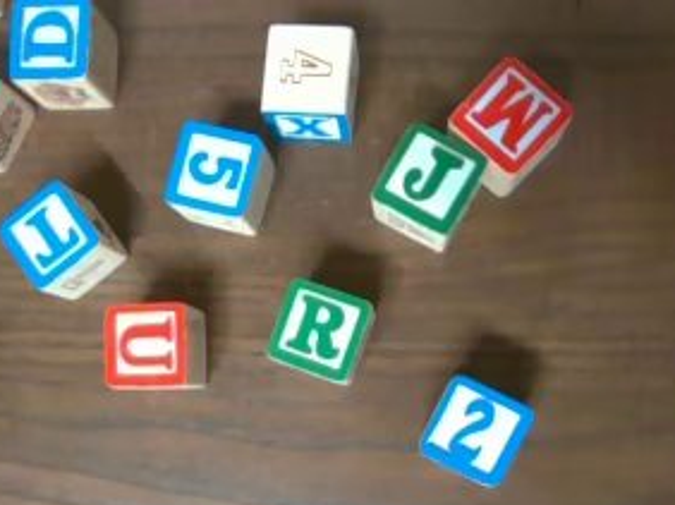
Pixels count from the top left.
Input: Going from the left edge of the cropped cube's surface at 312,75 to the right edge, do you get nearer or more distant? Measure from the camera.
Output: nearer
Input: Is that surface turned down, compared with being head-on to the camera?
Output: no
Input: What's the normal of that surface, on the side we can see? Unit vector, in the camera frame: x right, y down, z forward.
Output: [-0.10, -0.19, -0.98]
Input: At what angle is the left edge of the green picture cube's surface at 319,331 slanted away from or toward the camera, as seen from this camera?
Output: 6 degrees away from the camera
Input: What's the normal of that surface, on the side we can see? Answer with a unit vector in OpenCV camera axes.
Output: [-0.09, -0.18, -0.98]
